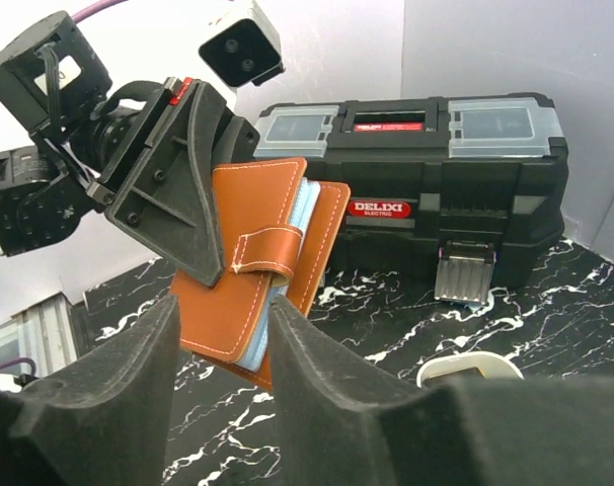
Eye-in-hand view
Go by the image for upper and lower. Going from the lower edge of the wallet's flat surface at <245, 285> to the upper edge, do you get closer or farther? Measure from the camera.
farther

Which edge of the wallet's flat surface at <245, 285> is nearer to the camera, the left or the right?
right

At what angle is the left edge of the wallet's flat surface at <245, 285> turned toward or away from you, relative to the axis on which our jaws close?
41 deg away

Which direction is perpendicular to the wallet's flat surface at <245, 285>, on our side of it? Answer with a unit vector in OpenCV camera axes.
(-0.52, -0.39, -0.76)

